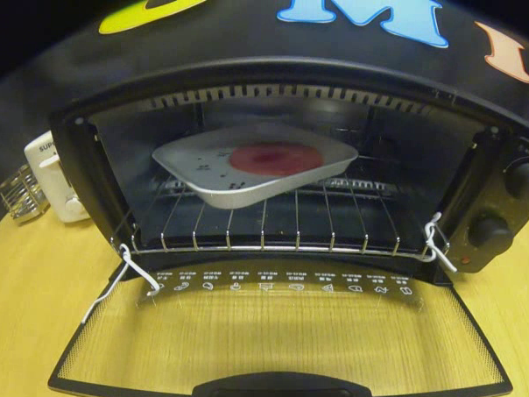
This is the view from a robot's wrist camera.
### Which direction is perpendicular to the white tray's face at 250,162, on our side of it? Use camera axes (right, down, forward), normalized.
(0.00, -0.82, -0.58)

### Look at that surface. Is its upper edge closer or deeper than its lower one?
Deeper

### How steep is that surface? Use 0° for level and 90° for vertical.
4 degrees

